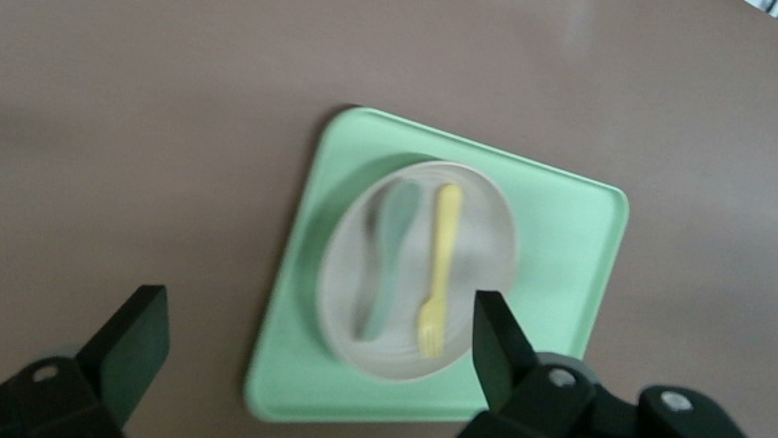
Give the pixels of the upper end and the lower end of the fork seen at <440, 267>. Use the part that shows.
<452, 183> and <427, 357>
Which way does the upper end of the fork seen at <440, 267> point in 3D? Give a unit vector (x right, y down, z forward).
x=0.13, y=-0.95, z=-0.28
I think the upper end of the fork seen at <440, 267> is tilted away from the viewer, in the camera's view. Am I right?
No.
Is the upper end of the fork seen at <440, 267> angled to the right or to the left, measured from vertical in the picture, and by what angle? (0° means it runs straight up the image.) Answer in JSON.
{"direction": "right", "degrees": 8}
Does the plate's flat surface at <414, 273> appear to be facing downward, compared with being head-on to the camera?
Yes.
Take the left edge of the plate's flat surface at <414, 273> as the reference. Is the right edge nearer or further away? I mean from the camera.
Further away.
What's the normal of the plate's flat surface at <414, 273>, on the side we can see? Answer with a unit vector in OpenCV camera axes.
x=0.46, y=0.30, z=-0.84
